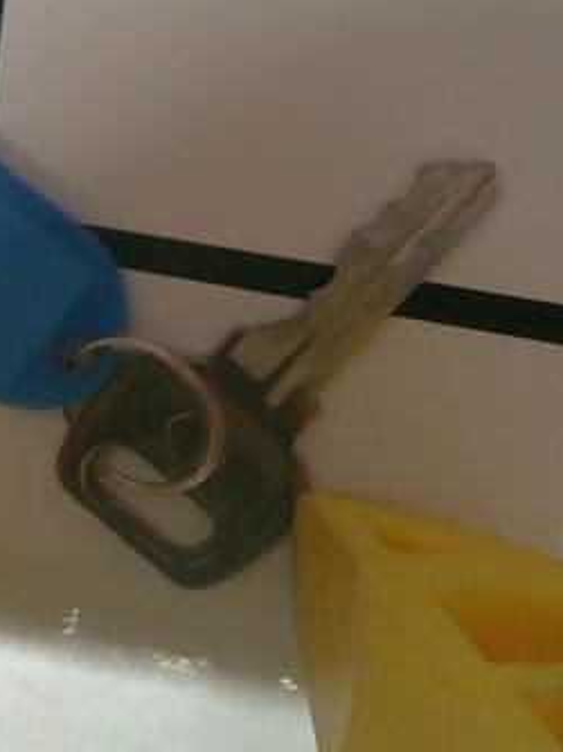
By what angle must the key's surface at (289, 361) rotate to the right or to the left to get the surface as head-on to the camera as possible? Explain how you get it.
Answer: Normal (right, down, forward): x=0.06, y=0.28, z=-0.96
Result: turn it left by 4 deg
